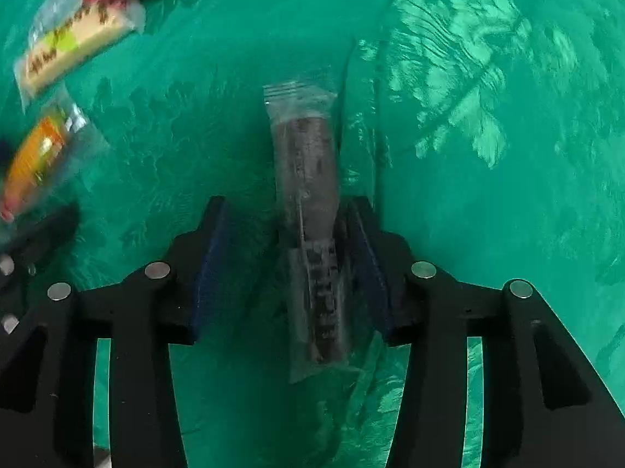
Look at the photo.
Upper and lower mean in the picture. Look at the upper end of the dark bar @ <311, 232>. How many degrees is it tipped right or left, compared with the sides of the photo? 5° left
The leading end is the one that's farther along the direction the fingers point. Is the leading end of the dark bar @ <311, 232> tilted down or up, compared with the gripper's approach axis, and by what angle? 57° up
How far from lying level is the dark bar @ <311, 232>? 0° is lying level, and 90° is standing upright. 3°
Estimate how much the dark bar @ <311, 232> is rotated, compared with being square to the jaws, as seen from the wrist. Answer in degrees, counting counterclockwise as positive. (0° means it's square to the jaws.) 6
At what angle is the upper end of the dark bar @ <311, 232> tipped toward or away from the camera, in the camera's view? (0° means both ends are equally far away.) 1° toward
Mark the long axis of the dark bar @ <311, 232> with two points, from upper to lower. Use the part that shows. <297, 82> and <323, 380>
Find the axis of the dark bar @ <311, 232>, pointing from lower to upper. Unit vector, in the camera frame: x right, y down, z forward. (-0.09, -1.00, -0.02)
